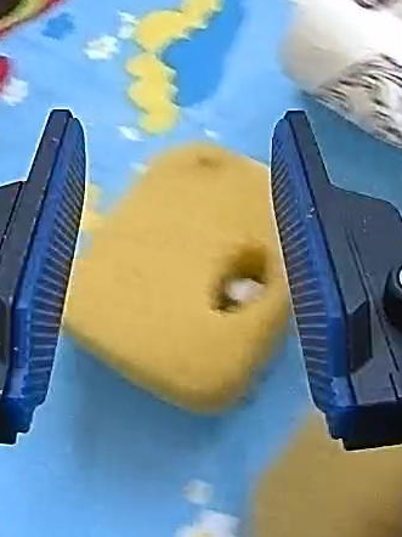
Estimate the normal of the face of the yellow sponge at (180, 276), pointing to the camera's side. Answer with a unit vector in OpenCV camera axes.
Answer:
(-0.02, -0.43, -0.90)
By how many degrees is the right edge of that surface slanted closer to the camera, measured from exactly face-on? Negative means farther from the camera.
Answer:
2
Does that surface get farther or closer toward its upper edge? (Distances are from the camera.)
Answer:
farther
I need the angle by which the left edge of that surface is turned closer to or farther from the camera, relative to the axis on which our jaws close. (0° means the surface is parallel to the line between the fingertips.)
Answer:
farther from the camera by 3°
